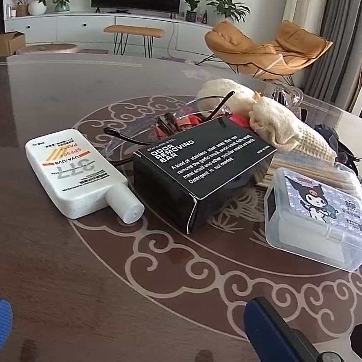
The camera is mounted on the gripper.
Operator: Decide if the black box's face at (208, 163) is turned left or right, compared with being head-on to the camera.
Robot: right
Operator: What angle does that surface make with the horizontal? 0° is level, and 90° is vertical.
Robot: 5 degrees
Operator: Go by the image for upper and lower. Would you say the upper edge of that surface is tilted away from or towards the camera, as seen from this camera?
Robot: away from the camera
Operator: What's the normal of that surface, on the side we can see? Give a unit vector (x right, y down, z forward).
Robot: (0.21, -0.72, -0.66)
